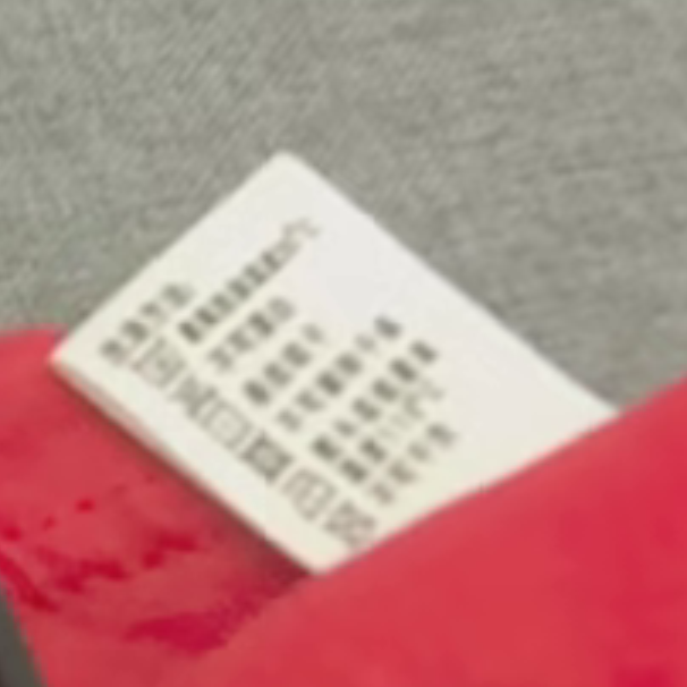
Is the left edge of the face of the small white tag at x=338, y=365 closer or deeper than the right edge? Closer.
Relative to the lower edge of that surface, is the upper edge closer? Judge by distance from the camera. Nope.
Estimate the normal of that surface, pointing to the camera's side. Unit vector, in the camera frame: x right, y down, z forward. x=0.24, y=-0.56, z=-0.80
